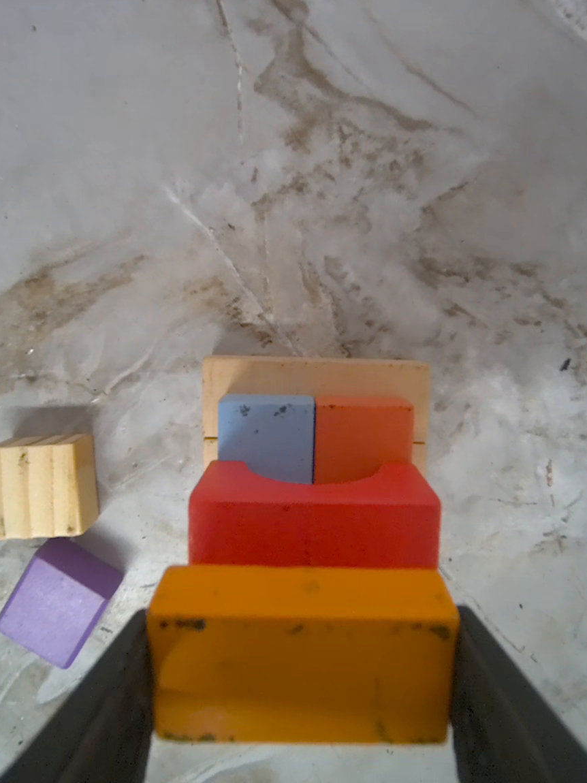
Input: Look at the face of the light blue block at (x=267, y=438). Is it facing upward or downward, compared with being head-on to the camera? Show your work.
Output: Normal (right, down, forward): [-0.03, 0.12, -0.99]
Result: down
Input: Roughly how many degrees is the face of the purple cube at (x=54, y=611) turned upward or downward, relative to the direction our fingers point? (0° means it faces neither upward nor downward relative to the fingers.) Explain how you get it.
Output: Normal (right, down, forward): [-0.02, 0.16, -0.99]
Fingers: [0.01, -0.49, 0.87]
Result: up by 20°
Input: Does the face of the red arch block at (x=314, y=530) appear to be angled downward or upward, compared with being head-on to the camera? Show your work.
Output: Normal (right, down, forward): [-0.01, 0.13, -0.99]
Result: down
